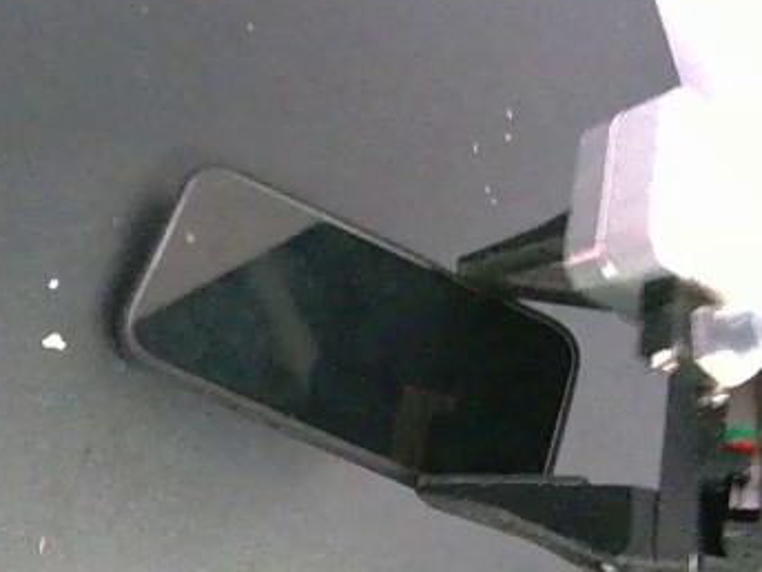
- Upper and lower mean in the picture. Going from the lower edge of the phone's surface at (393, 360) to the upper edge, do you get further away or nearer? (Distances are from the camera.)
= further away
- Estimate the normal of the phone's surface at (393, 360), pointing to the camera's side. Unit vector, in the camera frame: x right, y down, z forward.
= (0.22, -0.35, -0.91)
